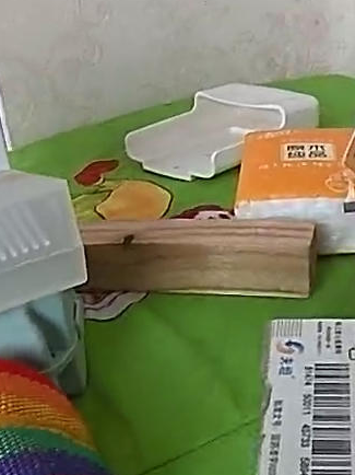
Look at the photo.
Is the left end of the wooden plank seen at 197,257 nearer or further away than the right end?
Further away.
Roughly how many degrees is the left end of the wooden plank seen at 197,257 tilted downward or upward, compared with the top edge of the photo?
0 degrees.
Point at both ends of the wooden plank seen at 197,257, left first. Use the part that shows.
80,259 and 315,260
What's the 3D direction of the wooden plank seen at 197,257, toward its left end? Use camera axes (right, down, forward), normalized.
x=-0.96, y=-0.01, z=0.30
